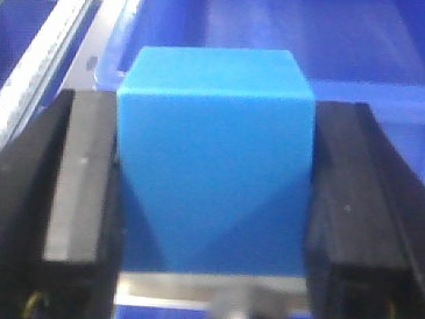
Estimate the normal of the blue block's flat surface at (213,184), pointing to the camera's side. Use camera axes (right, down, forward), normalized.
(0.02, 0.59, -0.81)
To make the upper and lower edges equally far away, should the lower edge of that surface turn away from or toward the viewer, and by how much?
Turn it 38 deg toward the viewer.
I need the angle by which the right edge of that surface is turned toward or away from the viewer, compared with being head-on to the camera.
2 deg away from the viewer.
